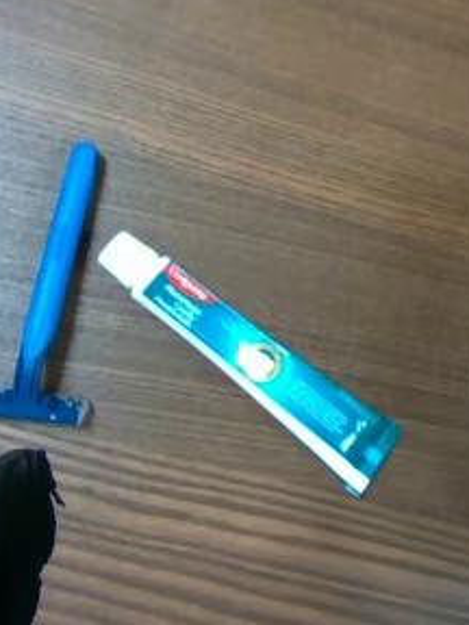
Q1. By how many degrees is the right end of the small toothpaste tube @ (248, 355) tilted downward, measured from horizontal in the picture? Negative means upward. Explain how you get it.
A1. Ends: right (385, 462); left (107, 244)
Result: 38

